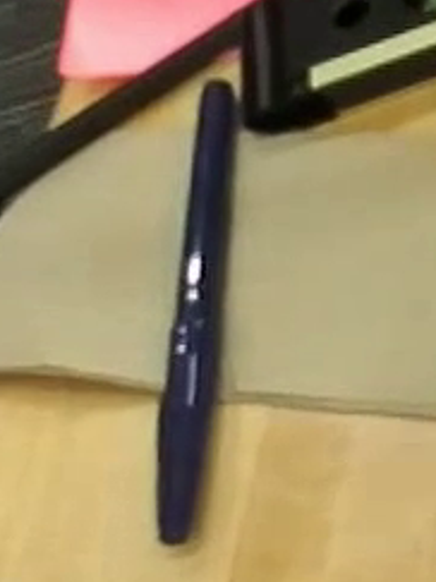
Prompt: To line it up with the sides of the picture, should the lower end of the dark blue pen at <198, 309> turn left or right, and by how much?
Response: Turn it 6 deg right

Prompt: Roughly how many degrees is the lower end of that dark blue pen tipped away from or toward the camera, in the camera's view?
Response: 30 deg toward

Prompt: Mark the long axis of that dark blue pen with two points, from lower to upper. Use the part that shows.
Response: <174, 544> and <221, 82>

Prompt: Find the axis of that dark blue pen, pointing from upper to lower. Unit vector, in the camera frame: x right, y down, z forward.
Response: x=-0.06, y=0.86, z=-0.50

